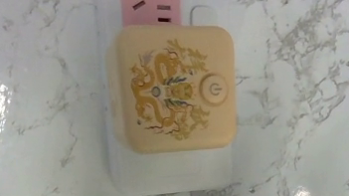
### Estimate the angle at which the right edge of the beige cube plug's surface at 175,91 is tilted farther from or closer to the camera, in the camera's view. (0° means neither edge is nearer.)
13° farther.

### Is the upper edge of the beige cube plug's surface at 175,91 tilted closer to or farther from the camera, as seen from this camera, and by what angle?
2° farther.

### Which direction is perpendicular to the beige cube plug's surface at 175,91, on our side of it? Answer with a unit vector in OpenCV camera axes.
x=0.21, y=-0.03, z=-0.98

